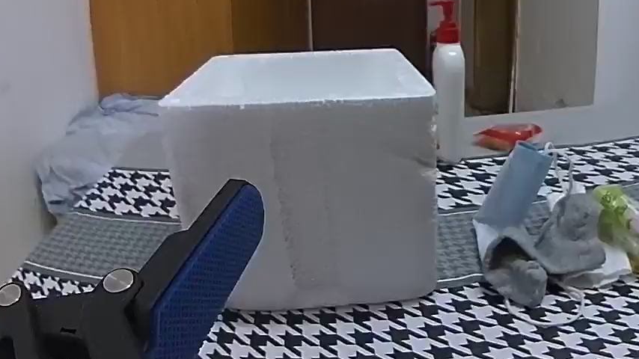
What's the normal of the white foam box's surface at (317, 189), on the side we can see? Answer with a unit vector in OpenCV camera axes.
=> [0.02, 0.43, -0.90]
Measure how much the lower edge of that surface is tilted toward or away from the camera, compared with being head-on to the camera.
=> 27° away from the camera
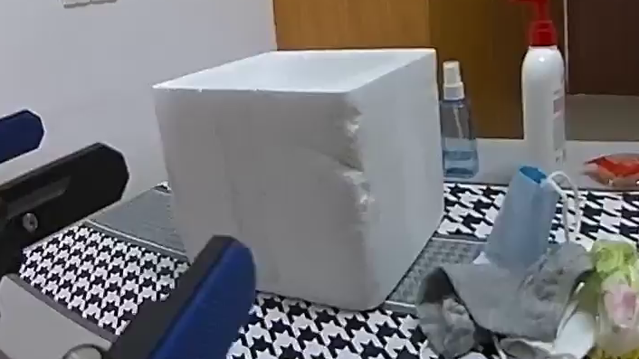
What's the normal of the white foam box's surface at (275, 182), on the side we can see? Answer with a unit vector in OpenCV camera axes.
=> [-0.47, 0.35, -0.81]
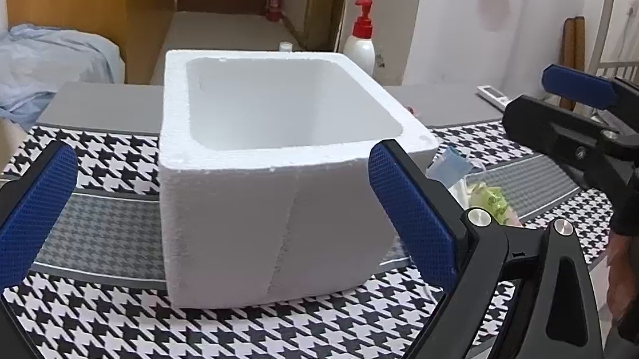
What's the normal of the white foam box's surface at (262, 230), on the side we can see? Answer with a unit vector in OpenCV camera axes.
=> [0.35, 0.65, -0.68]
